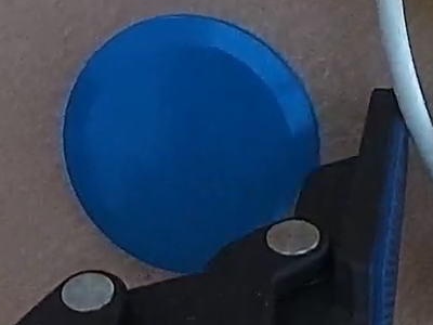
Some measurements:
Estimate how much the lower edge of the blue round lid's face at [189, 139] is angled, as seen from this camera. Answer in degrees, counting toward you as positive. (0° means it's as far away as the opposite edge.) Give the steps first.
Normal (right, down, forward): [-0.13, 0.14, -0.98]
Result: -6
